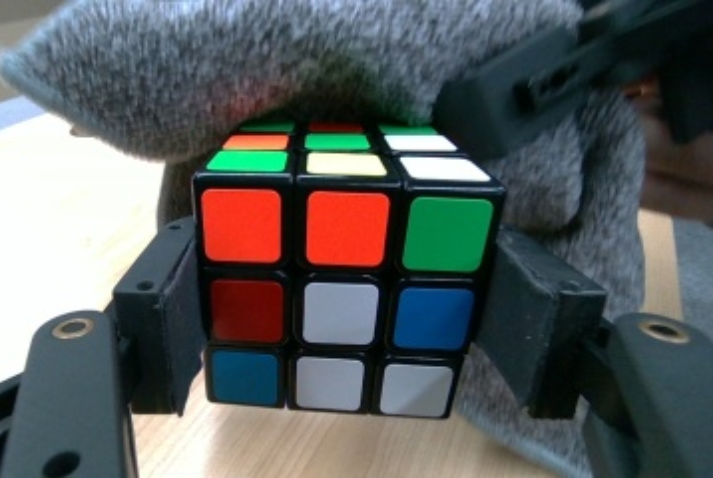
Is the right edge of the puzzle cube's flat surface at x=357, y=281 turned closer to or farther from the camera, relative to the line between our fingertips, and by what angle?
closer by 7°

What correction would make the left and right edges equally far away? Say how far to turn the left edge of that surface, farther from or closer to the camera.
turn it farther from the camera by 1°

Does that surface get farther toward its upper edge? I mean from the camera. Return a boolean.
false

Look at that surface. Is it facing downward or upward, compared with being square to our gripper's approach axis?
down

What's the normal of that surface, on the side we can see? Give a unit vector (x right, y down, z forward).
[0.02, 0.44, -0.90]

